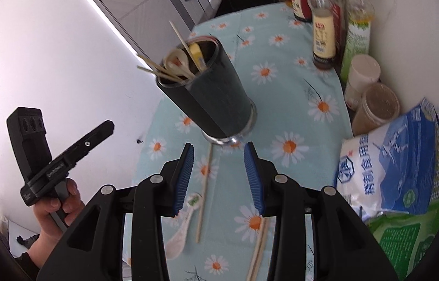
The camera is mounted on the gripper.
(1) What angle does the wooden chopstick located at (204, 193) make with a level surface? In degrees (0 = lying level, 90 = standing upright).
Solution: 1 deg.
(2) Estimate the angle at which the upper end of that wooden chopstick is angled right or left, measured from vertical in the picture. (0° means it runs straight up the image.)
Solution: Right by 8 deg.
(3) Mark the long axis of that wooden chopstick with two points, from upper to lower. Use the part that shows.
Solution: (211, 143) and (196, 243)
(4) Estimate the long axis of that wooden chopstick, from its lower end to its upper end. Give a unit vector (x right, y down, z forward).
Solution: (0.11, -0.91, 0.40)
